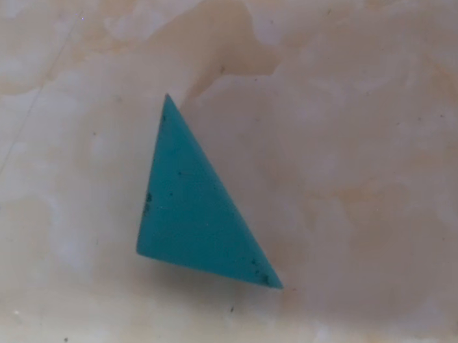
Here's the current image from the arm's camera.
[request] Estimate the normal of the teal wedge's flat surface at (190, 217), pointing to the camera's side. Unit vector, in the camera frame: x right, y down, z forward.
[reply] (0.05, -0.09, -0.99)
